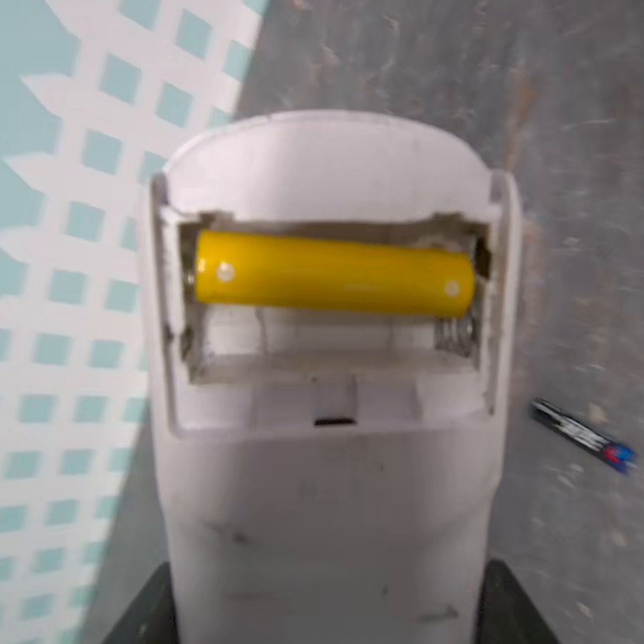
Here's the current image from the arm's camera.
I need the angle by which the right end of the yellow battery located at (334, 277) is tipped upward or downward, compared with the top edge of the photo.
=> Down by 5 degrees.
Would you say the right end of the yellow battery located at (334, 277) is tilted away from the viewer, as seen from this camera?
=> Yep.
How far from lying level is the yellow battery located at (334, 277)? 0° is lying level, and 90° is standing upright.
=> 53 degrees.
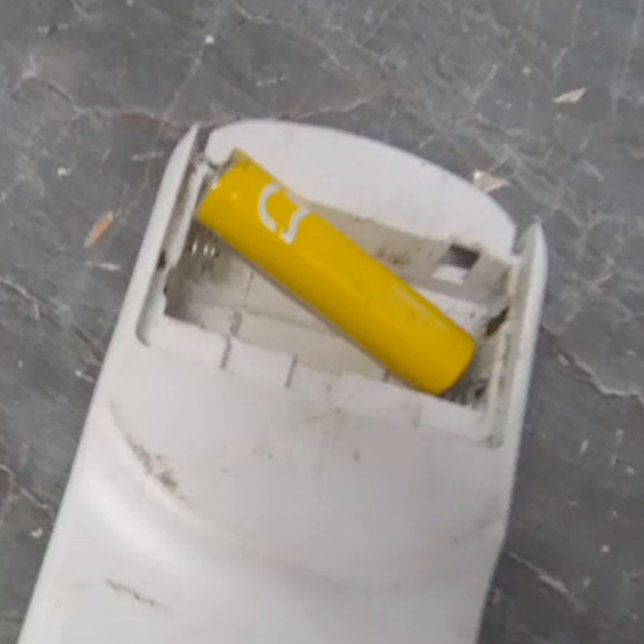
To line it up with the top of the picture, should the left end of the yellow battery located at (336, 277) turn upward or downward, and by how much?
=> Turn it down by 39 degrees.
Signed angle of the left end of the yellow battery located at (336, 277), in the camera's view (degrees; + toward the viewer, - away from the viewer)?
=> 8
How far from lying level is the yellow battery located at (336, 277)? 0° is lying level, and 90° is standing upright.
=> 13 degrees.
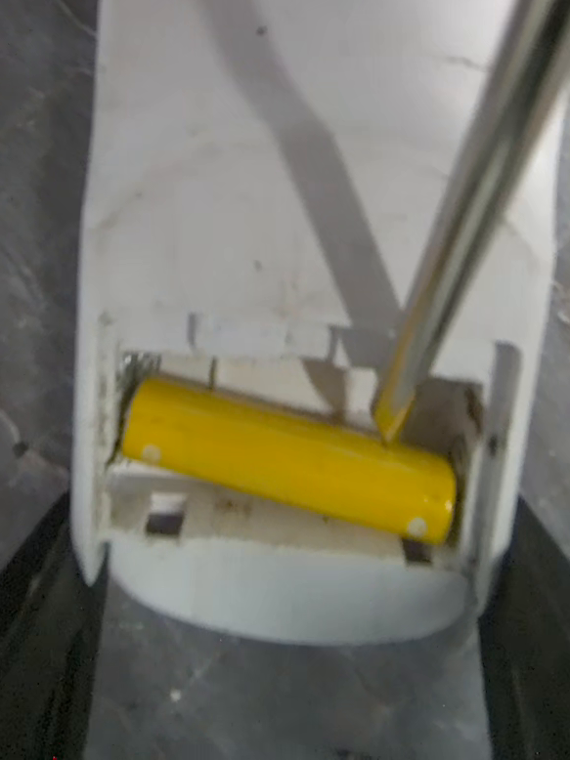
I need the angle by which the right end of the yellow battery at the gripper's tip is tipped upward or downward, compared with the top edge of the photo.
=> Down by 15 degrees.
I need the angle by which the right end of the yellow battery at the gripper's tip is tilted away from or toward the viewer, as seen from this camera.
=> Away by 4 degrees.
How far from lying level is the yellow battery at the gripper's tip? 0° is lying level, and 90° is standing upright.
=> 4 degrees.
